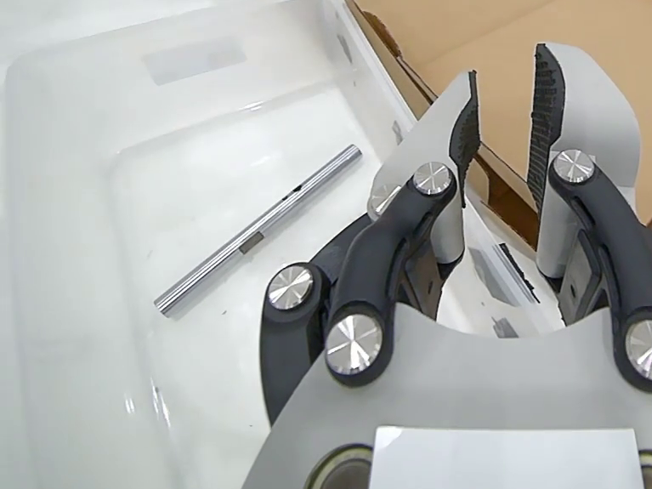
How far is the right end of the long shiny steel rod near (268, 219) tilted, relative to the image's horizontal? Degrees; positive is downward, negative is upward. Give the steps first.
Ends: right (358, 148); left (157, 308)
Result: -39

